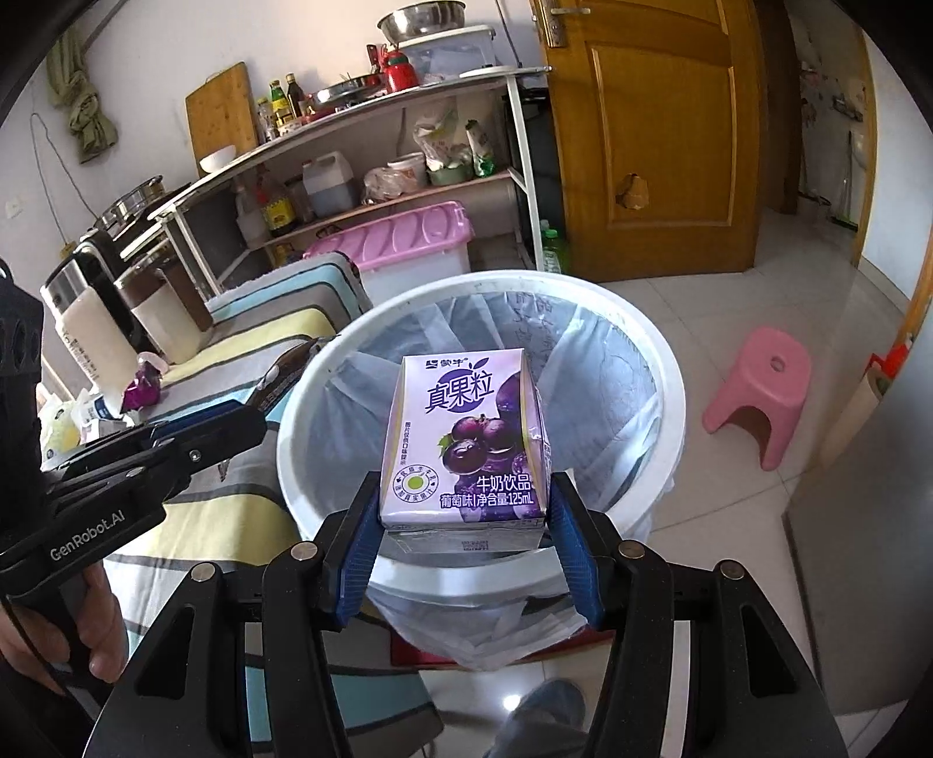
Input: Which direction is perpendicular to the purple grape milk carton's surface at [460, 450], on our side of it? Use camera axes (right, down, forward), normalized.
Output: x=-0.08, y=-0.66, z=-0.74
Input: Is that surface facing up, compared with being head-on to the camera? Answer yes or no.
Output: Yes.
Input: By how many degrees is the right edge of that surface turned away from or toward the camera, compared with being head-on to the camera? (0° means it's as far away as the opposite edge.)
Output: 6° toward.
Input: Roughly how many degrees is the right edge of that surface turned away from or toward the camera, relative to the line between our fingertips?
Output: 5° toward.
